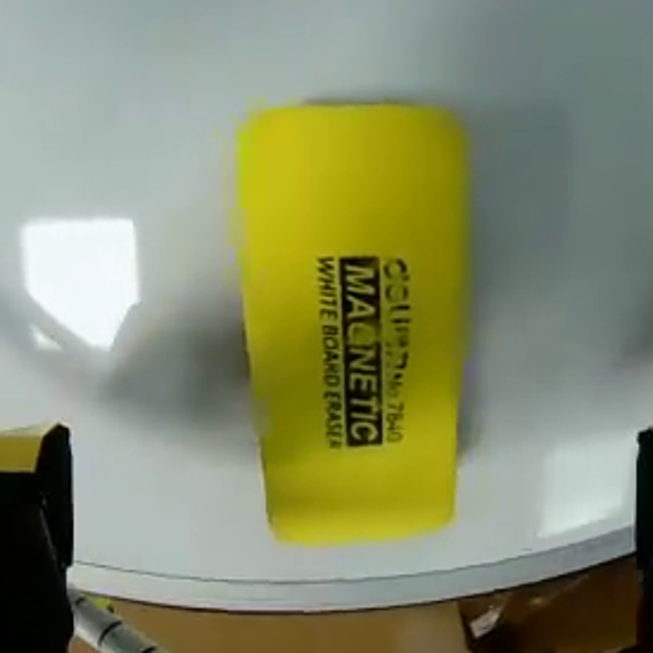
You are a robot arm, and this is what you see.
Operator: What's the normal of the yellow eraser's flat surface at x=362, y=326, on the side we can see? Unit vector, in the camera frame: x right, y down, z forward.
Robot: x=0.02, y=0.28, z=-0.96
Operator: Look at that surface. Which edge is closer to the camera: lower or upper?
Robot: upper
